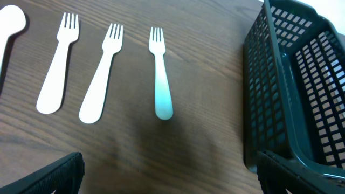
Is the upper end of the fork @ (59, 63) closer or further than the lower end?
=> Further
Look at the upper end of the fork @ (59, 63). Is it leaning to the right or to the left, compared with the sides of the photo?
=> Right
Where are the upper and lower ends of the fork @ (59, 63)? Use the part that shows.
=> (72, 12) and (46, 113)
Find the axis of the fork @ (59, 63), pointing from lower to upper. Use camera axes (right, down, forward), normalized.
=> x=-0.14, y=-0.85, z=0.51
